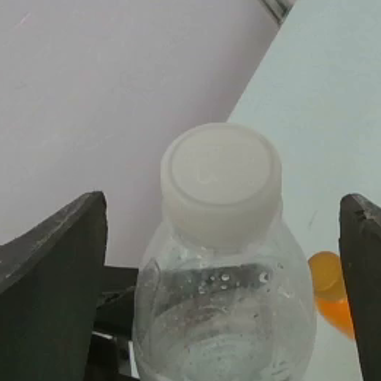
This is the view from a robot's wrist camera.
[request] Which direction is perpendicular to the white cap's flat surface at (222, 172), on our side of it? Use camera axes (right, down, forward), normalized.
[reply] (-0.03, -0.48, -0.88)
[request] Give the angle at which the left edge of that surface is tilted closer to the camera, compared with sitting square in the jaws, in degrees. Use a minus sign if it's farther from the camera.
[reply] 2
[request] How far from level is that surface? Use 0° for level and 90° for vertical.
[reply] 38 deg.
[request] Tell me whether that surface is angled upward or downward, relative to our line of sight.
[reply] Upward.
